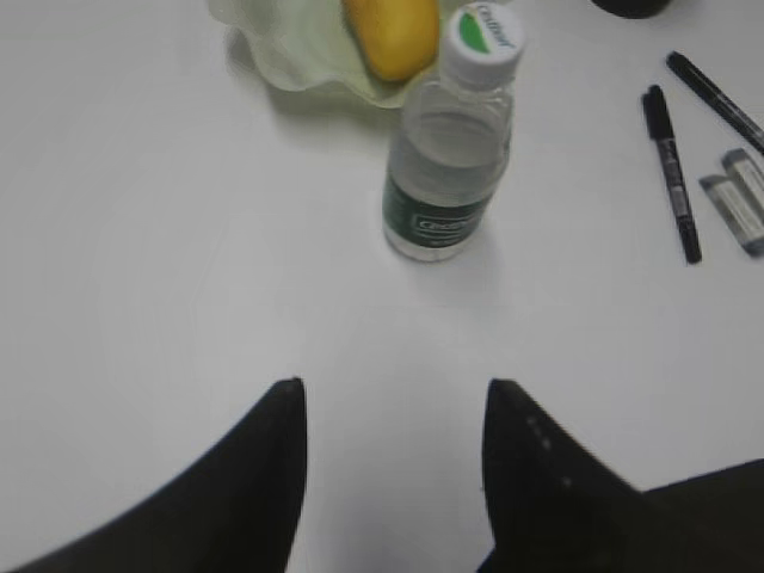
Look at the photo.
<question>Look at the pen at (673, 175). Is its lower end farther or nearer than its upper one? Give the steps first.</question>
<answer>Ends: lower (695, 263); upper (650, 86)
Axis, upper to lower (right, down, forward): (0.04, 0.94, -0.33)
Result: nearer</answer>
